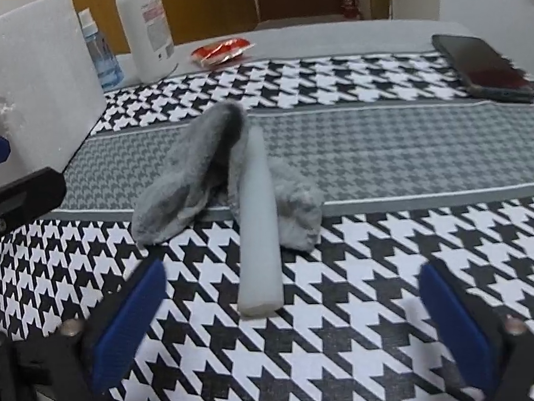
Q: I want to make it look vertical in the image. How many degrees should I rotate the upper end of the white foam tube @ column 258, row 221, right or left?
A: turn it right by 3 degrees
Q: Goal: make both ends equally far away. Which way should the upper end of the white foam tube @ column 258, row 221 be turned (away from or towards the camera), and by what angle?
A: turn it towards the camera by 33 degrees
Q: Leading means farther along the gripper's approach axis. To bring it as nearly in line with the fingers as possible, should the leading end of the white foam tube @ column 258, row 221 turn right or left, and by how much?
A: turn it right by 7 degrees
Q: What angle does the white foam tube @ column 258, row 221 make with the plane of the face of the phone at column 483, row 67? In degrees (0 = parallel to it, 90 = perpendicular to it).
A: 11 degrees
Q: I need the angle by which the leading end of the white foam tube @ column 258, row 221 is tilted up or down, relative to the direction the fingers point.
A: up by 36 degrees
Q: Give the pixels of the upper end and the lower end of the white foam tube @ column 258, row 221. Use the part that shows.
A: column 254, row 125 and column 264, row 316
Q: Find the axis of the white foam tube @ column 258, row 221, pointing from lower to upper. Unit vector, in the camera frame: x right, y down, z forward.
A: x=-0.05, y=-0.83, z=0.56
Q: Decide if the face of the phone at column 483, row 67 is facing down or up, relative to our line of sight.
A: up
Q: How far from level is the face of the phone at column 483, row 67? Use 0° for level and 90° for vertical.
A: 1 degree
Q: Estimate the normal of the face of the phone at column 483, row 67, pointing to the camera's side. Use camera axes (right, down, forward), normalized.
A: x=-0.20, y=-0.69, z=-0.70
